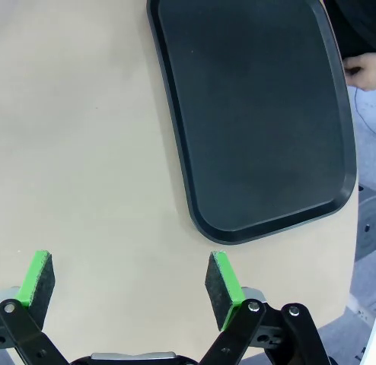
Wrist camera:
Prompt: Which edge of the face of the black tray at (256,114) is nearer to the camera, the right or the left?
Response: Left

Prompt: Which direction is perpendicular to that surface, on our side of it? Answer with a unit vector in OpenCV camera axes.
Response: [0.21, 0.16, -0.96]

